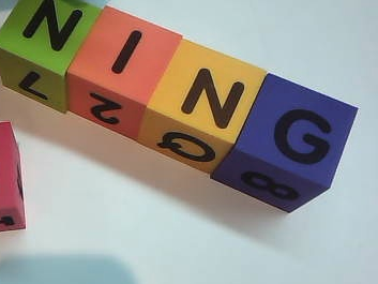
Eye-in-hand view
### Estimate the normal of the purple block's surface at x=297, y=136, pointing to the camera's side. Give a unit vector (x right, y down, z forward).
[0.20, -0.38, -0.90]

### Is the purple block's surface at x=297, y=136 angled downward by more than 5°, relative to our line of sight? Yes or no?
no

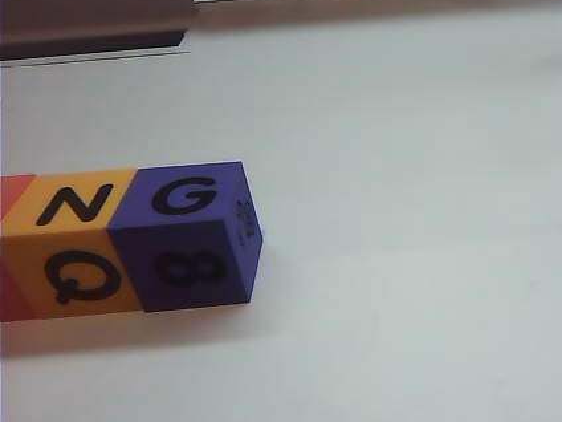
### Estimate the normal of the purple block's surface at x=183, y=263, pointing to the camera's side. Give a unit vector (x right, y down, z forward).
[-0.11, 0.56, -0.82]

